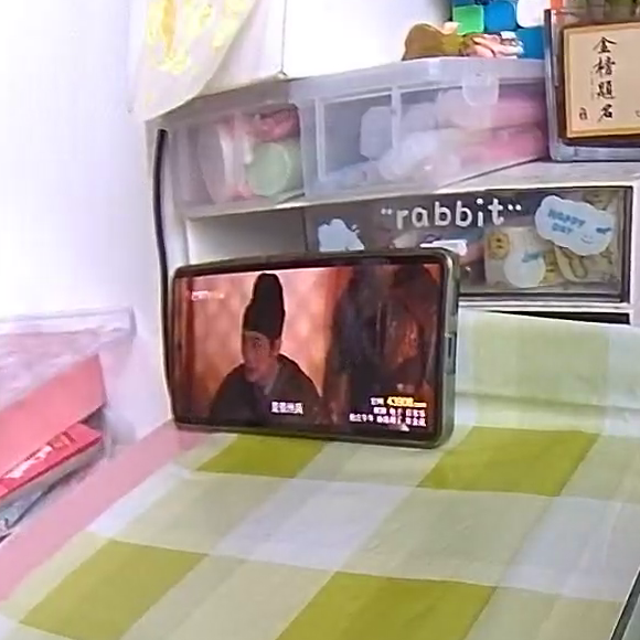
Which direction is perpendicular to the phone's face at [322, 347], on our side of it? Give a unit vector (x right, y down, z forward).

[-0.62, 0.02, -0.79]

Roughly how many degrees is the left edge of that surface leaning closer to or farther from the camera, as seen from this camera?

38 deg farther from the camera.

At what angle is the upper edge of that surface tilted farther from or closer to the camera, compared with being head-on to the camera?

4 deg closer to the camera.

